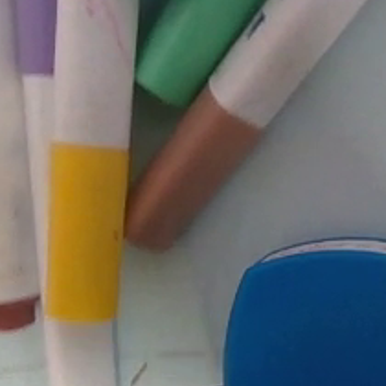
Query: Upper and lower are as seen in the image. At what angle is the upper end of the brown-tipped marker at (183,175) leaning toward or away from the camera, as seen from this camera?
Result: 15 degrees toward.
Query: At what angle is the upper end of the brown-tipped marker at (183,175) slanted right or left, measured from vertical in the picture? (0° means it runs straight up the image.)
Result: 37 degrees right.
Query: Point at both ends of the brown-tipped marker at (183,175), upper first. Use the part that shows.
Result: (234,107) and (133,244)
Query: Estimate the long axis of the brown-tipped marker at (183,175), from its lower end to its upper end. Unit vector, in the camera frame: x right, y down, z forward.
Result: (0.58, -0.77, -0.26)
